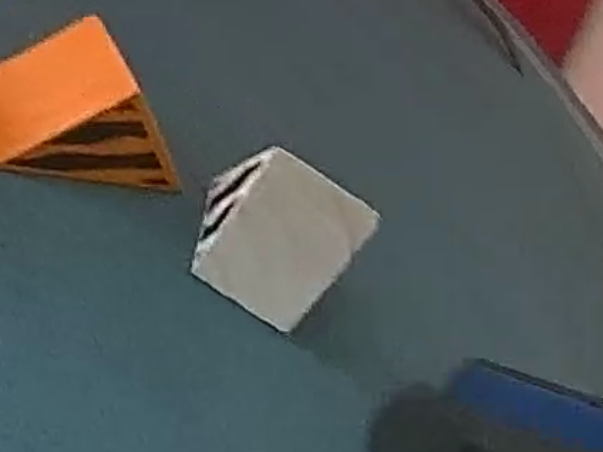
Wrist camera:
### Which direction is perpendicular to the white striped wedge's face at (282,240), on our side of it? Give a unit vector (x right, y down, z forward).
(-0.07, 0.52, -0.85)

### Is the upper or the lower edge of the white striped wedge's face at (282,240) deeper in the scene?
the lower edge

